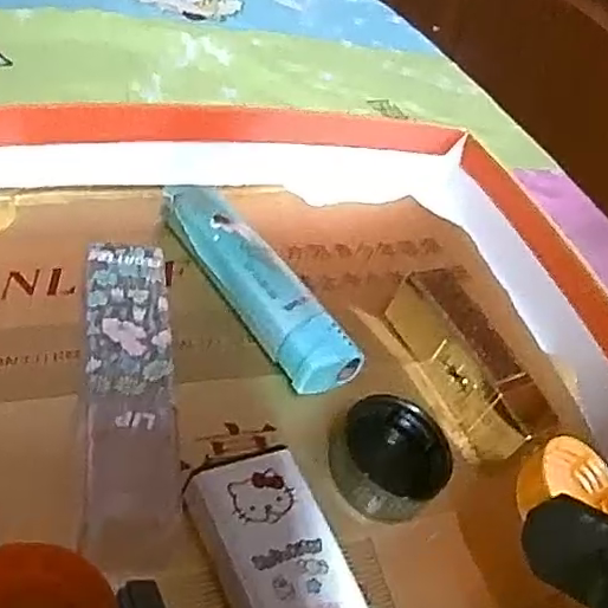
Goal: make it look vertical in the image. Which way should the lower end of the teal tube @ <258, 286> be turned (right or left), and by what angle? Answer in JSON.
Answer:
{"turn": "left", "degrees": 38}
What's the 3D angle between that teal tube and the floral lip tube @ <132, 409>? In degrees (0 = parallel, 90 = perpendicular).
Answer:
24 degrees
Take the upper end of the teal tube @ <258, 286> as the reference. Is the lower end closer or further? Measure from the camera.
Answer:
Closer
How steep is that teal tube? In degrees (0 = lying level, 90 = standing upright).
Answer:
1 degree
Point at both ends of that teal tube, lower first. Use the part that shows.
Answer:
<337, 391> and <174, 184>
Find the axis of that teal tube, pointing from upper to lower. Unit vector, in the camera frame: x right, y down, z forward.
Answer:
[0.54, 0.66, -0.52]
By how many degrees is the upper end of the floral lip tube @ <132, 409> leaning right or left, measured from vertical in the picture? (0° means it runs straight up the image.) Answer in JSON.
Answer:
{"direction": "left", "degrees": 1}
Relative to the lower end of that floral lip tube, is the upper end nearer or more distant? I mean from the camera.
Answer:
More distant
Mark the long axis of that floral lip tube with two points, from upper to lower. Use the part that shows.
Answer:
<129, 244> and <132, 575>
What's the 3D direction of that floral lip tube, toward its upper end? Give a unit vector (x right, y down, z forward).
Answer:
[-0.16, -0.74, 0.66]
